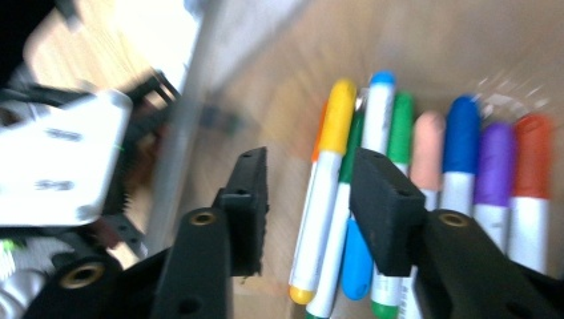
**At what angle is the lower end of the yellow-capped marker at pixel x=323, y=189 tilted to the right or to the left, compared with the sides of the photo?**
12 degrees to the left

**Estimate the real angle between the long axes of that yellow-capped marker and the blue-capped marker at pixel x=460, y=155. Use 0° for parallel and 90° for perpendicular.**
11 degrees

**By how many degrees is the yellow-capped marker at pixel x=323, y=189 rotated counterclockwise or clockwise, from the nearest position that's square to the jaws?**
11 degrees clockwise

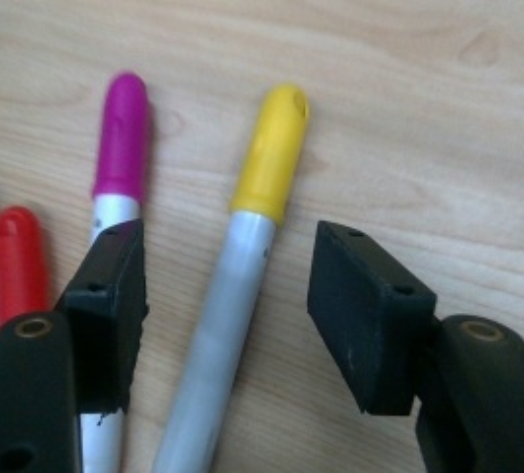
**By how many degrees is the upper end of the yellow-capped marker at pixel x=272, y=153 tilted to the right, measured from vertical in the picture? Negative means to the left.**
17

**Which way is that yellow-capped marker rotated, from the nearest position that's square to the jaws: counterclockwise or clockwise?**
clockwise

